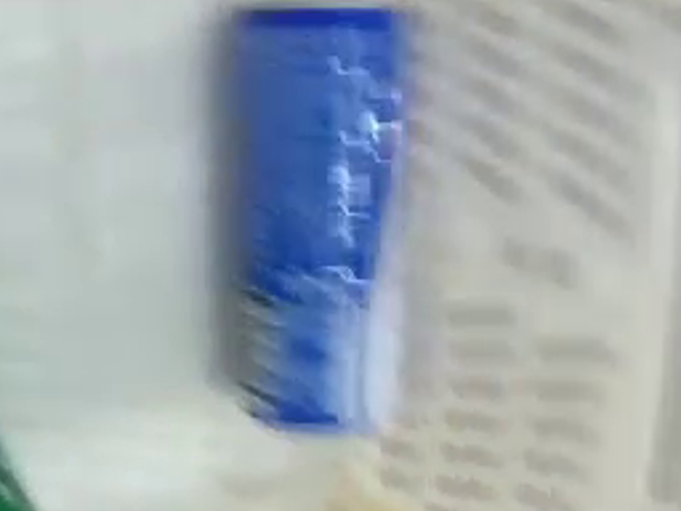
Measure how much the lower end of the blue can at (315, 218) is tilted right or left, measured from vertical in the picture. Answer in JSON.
{"direction": "none", "degrees": 0}
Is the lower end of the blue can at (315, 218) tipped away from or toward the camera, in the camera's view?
away
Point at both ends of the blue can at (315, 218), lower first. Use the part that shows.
(308, 431) and (311, 5)
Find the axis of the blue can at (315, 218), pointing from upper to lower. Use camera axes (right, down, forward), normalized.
[-0.04, 0.97, 0.23]
